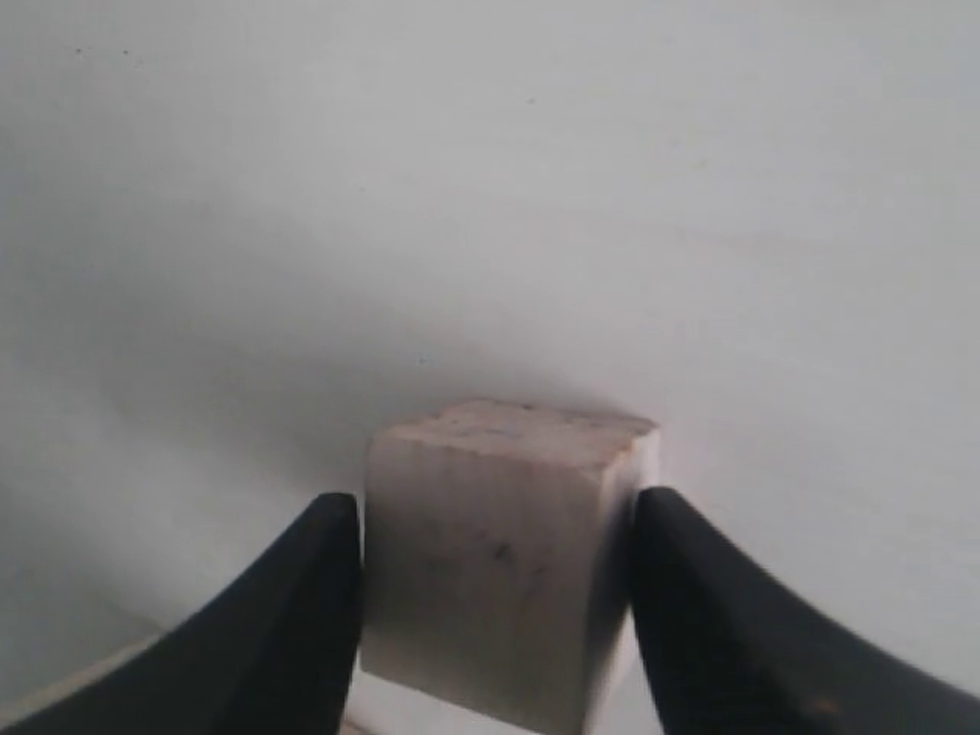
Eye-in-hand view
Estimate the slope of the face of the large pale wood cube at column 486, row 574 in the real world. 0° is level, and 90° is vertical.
3°

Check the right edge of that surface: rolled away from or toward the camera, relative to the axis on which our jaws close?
Toward

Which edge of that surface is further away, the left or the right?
Left

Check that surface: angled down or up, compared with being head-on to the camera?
Down

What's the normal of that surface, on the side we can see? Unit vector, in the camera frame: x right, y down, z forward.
x=-0.39, y=0.10, z=-0.91

